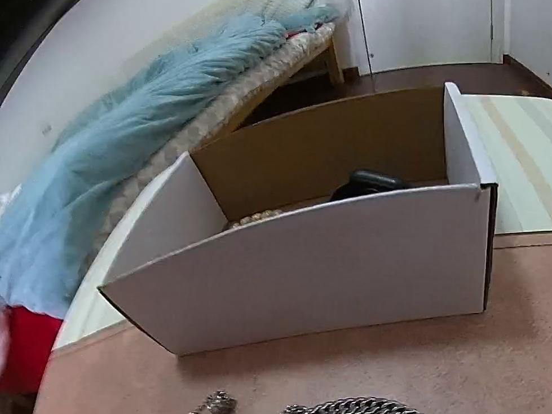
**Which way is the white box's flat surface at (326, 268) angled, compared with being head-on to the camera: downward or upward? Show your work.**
Normal (right, down, forward): [-0.20, 0.60, -0.77]
Result: Down.

